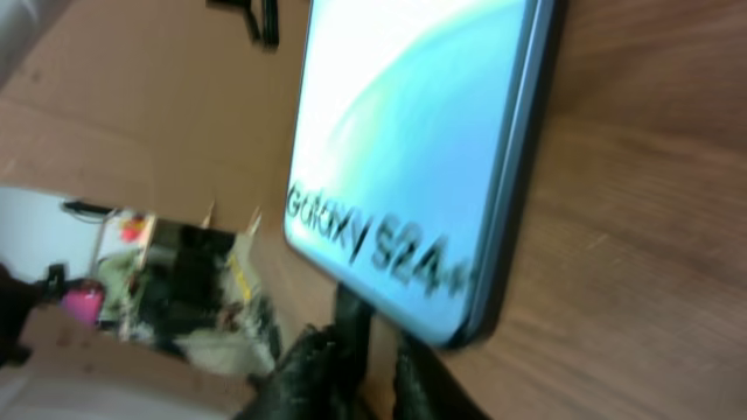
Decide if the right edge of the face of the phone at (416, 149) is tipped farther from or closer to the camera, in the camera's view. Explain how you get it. Normal (right, down, forward): (-0.79, -0.05, -0.61)
Result: Closer to the camera
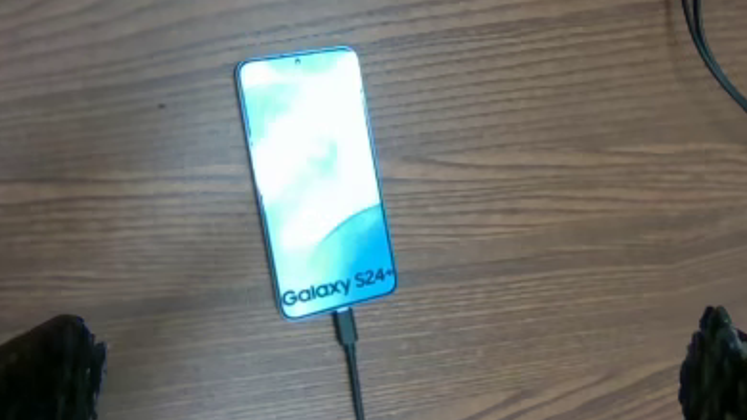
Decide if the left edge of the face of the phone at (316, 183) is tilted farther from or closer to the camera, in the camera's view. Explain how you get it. Normal (right, down, forward): (0.28, 0.05, -0.96)
Result: Closer to the camera
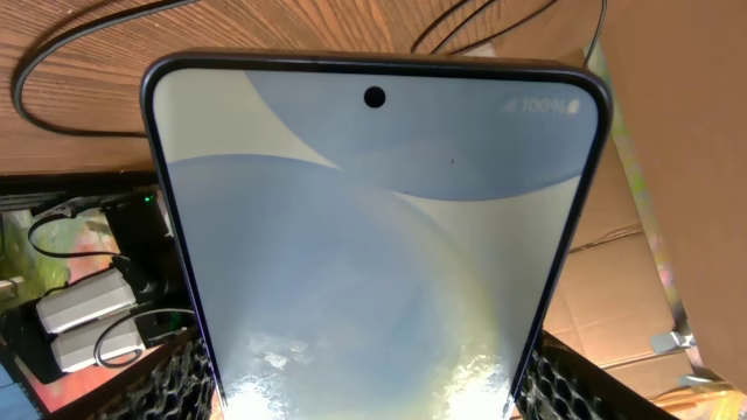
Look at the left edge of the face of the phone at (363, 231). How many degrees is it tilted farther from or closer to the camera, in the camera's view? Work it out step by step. Normal (right, down, forward): (-0.02, 0.46, -0.89)
Result: 3 deg farther from the camera
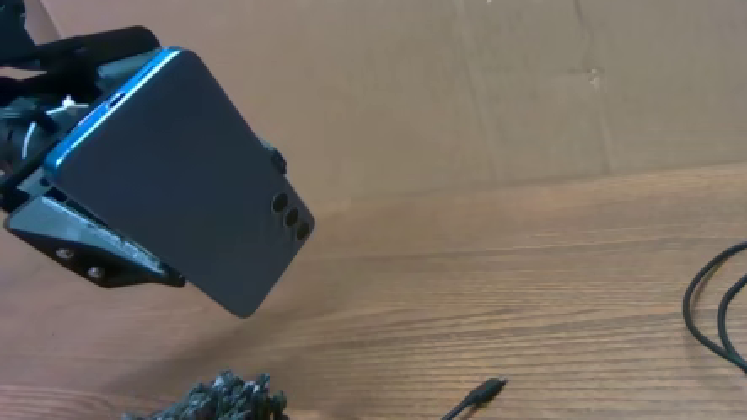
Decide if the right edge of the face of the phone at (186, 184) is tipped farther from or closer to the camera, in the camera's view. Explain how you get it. Normal (right, down, forward): (0.81, 0.29, -0.51)
Result: Farther from the camera
